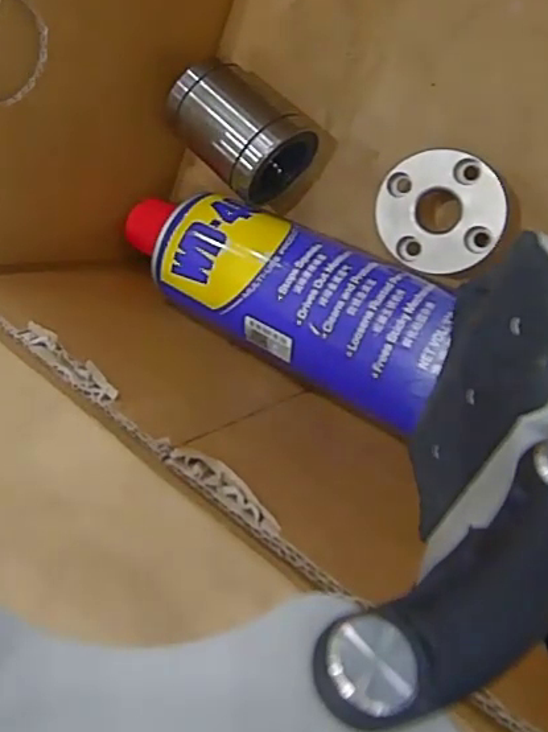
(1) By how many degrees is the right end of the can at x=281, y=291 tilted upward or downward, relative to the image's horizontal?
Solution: Downward by 29°.
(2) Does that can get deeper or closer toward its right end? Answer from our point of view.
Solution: Closer.
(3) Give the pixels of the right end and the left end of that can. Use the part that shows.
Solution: x=441, y=381 and x=134, y=210
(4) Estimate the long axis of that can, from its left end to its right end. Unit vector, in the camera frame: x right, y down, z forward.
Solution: x=0.79, y=0.50, z=-0.36
